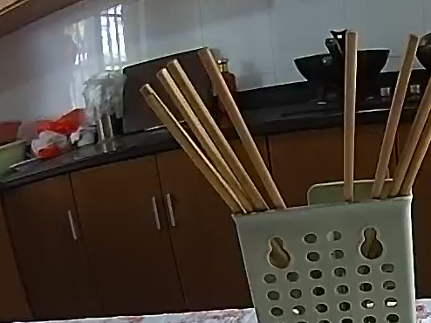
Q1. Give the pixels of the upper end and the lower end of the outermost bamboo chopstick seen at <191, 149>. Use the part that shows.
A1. <142, 86> and <241, 213>

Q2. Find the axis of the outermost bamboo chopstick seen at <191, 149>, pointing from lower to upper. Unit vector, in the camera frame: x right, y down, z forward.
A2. [-0.61, -0.76, -0.21]

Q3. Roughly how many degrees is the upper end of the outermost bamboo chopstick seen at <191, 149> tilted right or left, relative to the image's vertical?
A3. left by 38 degrees

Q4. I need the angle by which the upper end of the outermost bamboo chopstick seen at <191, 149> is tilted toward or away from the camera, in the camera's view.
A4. toward by 10 degrees

